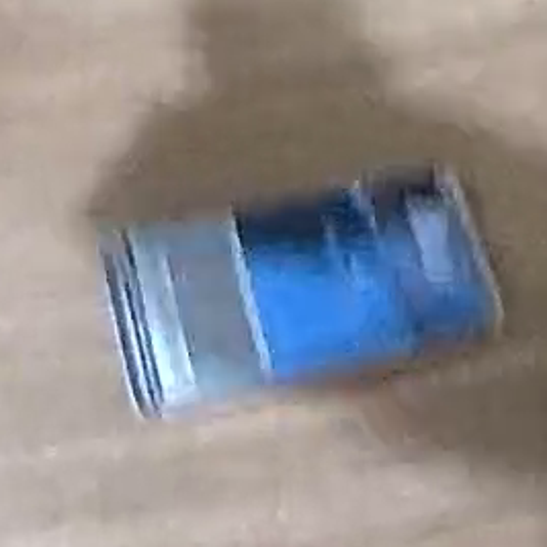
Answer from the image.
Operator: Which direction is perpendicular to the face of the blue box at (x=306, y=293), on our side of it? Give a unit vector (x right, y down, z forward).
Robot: (0.03, -0.28, -0.96)
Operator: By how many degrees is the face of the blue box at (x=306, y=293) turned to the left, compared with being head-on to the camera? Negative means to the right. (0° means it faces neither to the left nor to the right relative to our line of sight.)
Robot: -3
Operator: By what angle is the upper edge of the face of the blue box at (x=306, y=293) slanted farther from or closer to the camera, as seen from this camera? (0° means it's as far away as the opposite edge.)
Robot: farther by 15 degrees
